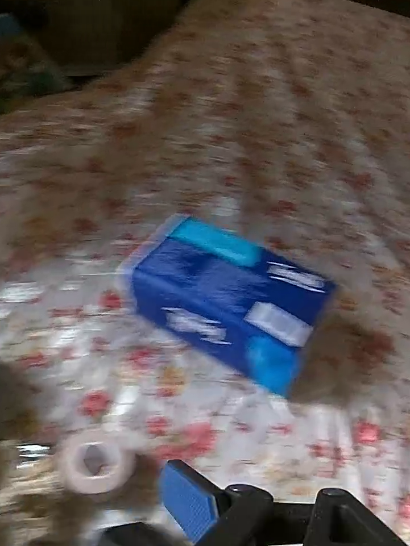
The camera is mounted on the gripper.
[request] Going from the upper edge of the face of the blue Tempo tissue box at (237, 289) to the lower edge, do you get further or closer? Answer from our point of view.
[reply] Closer
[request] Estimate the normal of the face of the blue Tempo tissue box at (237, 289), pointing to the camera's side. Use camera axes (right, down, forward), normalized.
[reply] (0.03, -0.70, -0.71)
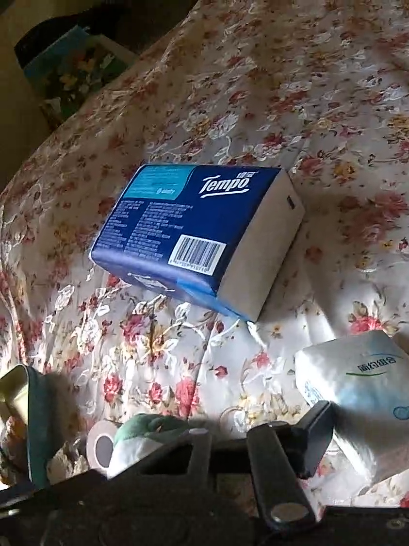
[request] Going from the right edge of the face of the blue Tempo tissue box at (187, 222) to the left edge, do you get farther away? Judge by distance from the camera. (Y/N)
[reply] Y
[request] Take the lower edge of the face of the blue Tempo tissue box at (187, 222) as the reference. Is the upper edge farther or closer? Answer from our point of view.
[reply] Farther
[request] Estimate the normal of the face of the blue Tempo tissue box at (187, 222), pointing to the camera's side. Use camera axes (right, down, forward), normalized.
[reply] (-0.53, -0.44, -0.72)
